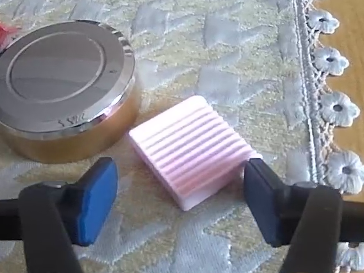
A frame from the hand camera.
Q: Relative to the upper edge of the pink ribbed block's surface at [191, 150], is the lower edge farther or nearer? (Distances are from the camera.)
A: Nearer
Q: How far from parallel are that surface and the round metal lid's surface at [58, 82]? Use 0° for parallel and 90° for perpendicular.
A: 1°
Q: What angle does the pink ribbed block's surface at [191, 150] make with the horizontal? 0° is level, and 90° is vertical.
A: 1°
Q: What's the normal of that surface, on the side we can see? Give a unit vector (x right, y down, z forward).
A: x=-0.05, y=-0.57, z=-0.82
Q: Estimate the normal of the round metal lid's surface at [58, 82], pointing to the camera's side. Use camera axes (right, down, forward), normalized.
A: x=-0.04, y=-0.56, z=-0.83
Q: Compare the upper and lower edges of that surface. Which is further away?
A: Upper
